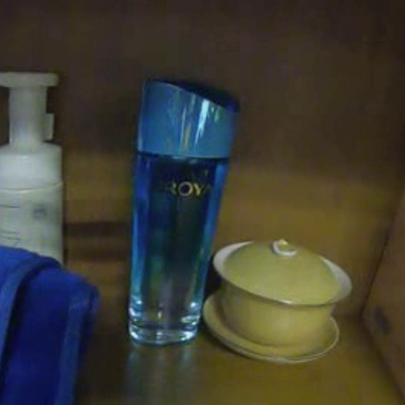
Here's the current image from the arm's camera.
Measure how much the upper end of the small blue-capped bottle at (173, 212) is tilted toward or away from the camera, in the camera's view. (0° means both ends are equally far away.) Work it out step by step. Ends: upper (185, 80); lower (165, 345)
Axis, lower to upper (right, down, forward): [0.08, -0.95, -0.30]
Result: Toward by 21°
